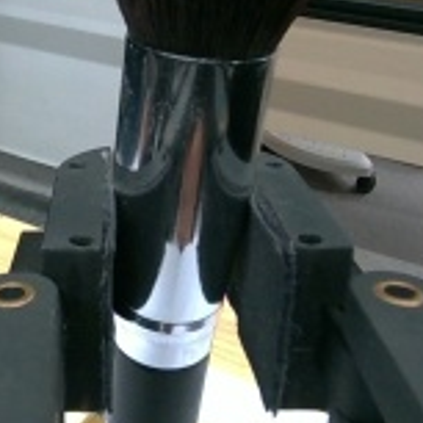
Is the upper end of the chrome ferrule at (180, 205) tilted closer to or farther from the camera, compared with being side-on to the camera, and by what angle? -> 31 degrees closer to the camera
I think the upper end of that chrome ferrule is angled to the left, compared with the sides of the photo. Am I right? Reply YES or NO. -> NO
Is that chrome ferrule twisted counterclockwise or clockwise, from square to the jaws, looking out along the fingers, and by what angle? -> 5 degrees clockwise
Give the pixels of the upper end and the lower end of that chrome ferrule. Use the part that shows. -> (204, 49) and (156, 366)
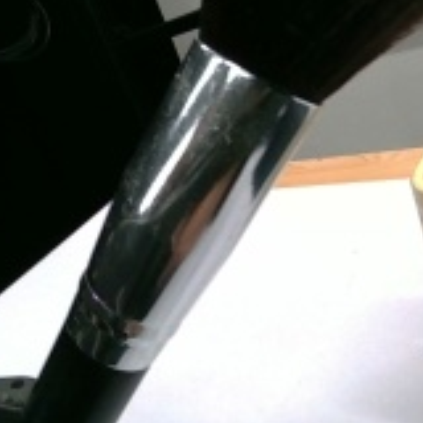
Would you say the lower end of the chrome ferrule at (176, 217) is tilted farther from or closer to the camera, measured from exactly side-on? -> farther from the camera
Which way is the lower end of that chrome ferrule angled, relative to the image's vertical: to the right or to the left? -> to the left
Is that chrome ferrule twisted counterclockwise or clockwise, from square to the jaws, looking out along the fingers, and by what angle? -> 25 degrees clockwise
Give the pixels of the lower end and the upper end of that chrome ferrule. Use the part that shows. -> (98, 362) and (254, 70)
